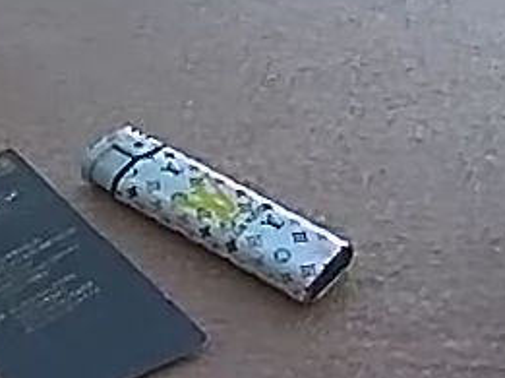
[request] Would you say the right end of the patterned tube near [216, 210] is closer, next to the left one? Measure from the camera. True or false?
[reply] true
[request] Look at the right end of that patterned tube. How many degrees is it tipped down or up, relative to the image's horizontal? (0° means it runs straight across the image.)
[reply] down by 30 deg
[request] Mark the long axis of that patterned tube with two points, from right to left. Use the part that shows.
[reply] [338, 281] and [92, 141]
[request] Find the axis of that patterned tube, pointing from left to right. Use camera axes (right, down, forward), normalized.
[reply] (0.79, 0.43, -0.43)
